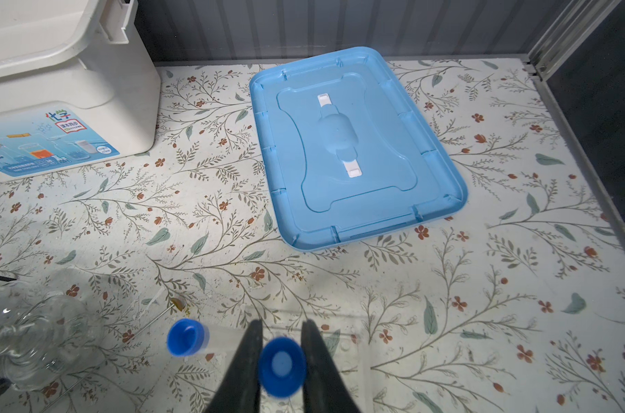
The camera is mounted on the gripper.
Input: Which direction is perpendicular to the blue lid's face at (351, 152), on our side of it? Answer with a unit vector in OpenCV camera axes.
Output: [0.01, -0.44, -0.90]
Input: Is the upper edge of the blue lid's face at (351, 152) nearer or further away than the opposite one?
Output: Further away.
